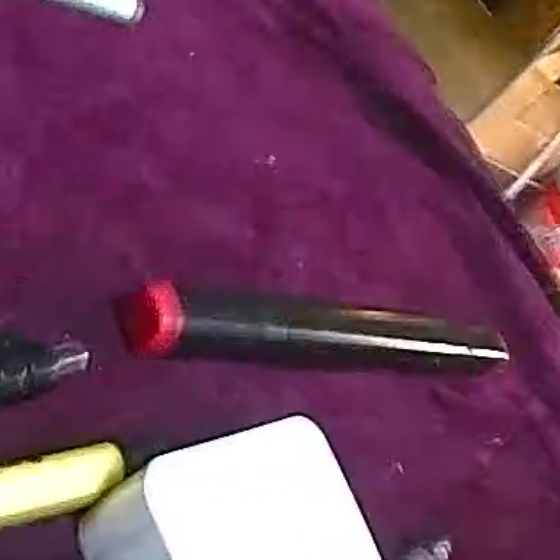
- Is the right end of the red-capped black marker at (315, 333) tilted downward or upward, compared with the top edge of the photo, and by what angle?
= down by 5 deg
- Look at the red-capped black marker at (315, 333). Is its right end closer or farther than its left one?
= farther
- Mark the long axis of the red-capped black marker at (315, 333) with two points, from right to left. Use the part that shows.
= (508, 352) and (118, 317)
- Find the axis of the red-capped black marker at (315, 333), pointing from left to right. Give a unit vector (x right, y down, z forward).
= [0.69, 0.08, 0.72]
